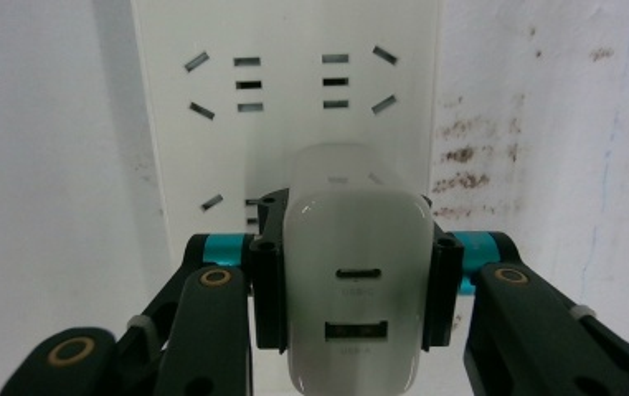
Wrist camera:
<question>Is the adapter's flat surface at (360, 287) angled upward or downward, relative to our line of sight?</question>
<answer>downward</answer>
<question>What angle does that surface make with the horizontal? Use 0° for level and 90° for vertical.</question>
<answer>1°</answer>
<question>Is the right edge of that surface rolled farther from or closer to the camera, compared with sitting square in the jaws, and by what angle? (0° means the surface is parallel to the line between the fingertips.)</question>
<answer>0°</answer>
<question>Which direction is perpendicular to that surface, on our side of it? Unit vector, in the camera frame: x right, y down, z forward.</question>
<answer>(0.04, 0.28, -0.96)</answer>
